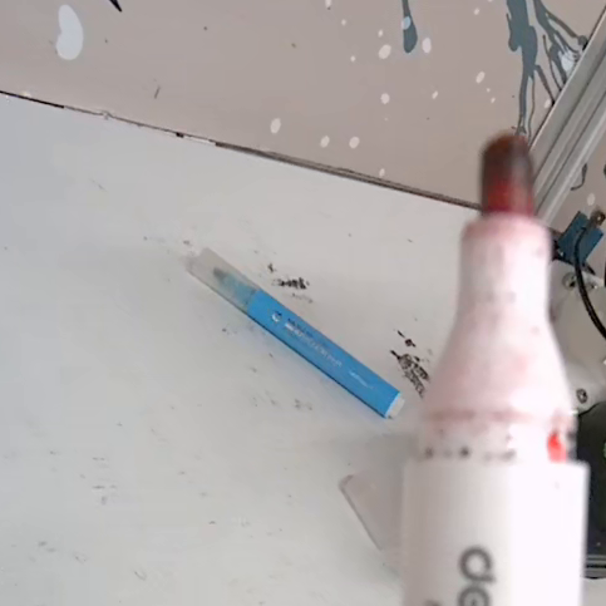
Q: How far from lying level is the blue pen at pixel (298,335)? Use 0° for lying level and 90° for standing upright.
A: 0 degrees.
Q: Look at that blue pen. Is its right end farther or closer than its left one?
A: Closer.
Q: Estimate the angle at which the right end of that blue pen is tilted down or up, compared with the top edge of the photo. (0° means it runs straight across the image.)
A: Down by 37 degrees.
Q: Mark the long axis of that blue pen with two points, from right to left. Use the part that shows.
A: (395,409) and (193,254)
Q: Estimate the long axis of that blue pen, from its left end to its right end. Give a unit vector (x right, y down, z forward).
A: (0.80, 0.55, -0.26)
